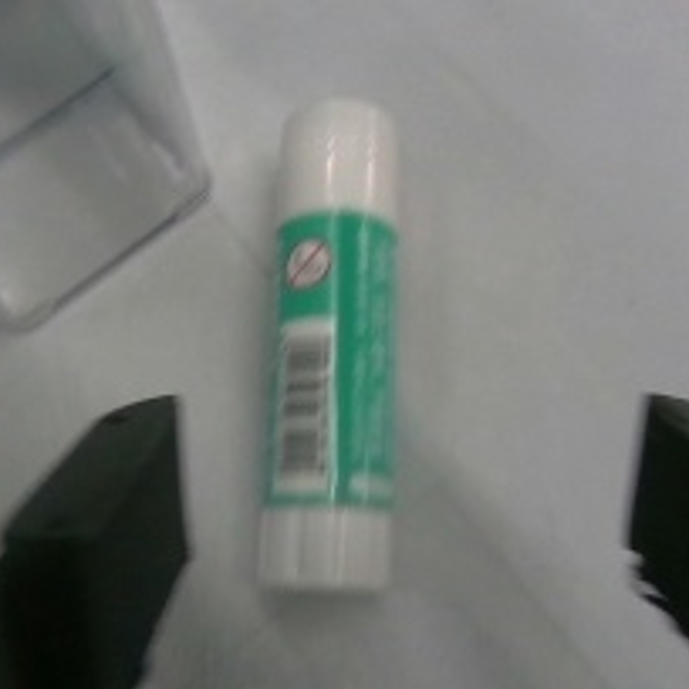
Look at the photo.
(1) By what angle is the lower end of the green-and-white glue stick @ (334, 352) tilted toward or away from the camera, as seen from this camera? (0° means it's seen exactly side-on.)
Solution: toward the camera by 15 degrees
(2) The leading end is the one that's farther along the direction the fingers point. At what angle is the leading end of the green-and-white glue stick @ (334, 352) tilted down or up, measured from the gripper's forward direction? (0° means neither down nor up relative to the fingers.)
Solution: up by 63 degrees
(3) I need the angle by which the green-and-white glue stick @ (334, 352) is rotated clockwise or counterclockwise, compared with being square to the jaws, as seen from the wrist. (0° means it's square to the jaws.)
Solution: clockwise by 1 degree
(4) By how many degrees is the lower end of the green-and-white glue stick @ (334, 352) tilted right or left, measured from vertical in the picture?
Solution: left by 1 degree
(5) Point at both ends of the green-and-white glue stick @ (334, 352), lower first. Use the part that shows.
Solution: (328, 590) and (339, 103)
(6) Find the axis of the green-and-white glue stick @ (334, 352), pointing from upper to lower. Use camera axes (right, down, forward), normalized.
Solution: [-0.02, 0.97, -0.24]
